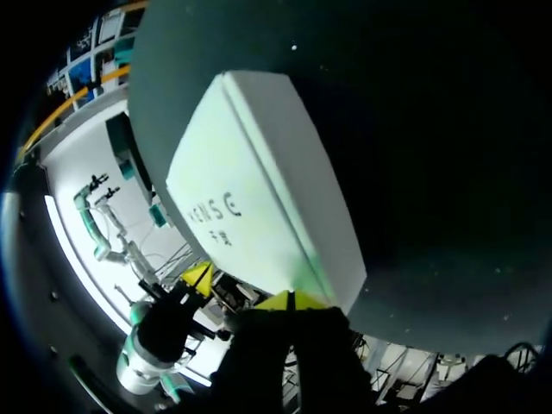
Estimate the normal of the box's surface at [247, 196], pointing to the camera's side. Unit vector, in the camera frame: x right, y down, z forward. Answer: (-0.63, 0.49, -0.60)
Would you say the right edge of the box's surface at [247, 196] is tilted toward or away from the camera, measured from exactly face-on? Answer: Toward.
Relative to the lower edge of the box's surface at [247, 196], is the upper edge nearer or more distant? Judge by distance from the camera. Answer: Nearer.
